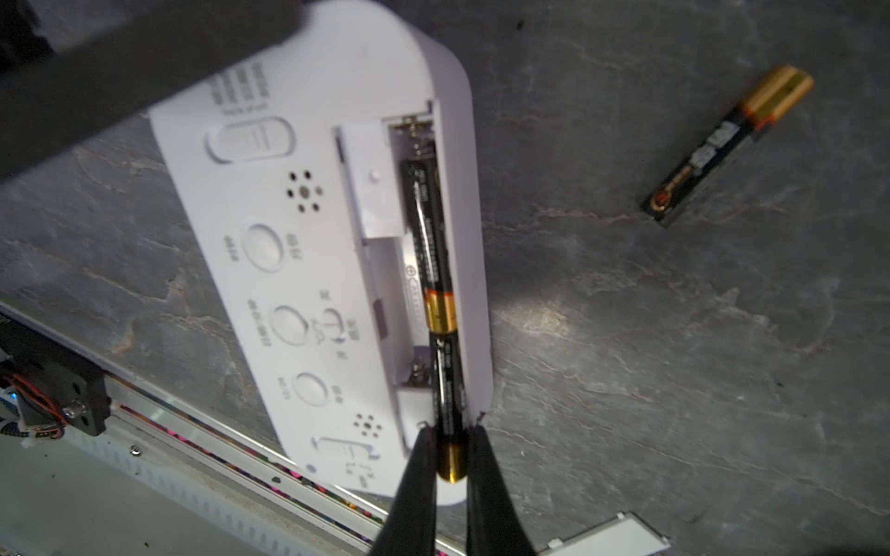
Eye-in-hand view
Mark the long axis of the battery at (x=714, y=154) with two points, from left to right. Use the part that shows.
(x=649, y=216) and (x=801, y=70)
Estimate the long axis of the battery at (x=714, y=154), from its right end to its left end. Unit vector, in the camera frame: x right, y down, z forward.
(-0.58, 0.69, 0.43)
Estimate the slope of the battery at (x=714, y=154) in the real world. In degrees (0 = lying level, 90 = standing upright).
2 degrees
